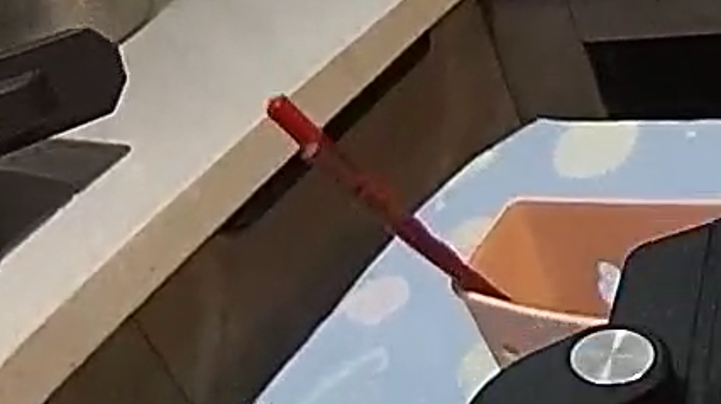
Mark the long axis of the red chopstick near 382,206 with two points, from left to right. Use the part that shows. 269,102 and 501,305
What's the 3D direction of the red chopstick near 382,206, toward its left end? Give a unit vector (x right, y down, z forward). [-0.70, -0.60, -0.39]
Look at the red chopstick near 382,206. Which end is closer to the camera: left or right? left
